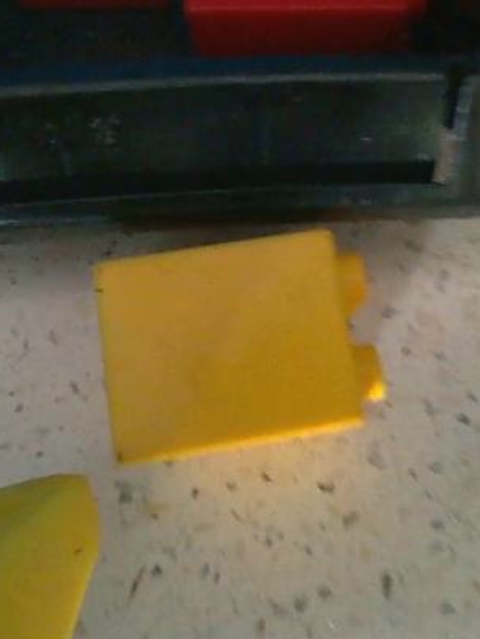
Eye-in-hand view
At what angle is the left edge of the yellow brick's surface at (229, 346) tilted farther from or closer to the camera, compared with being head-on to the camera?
5° farther from the camera
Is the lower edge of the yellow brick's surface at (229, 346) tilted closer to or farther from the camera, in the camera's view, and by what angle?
4° closer to the camera
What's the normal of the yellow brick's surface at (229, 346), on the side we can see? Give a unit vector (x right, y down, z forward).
(-0.07, -0.12, -0.99)
